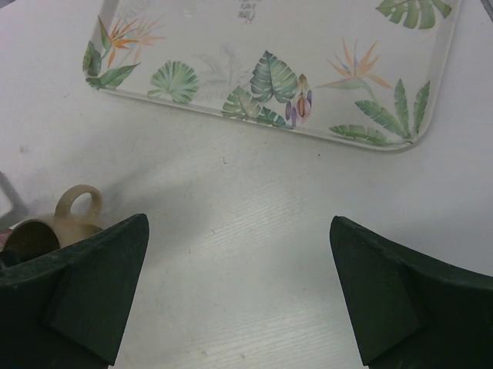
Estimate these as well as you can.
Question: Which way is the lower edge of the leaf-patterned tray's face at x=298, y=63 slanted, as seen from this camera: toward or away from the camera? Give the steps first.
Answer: Normal (right, down, forward): (-0.24, -0.12, -0.96)
Result: toward

